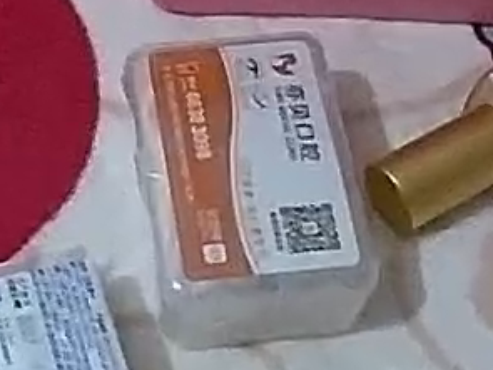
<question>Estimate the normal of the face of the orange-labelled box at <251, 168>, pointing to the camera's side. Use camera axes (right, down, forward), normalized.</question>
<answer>x=0.04, y=-0.47, z=-0.88</answer>
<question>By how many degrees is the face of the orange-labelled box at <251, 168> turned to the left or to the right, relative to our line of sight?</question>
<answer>3° right</answer>
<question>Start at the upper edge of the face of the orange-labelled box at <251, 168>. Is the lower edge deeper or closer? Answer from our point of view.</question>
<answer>closer</answer>
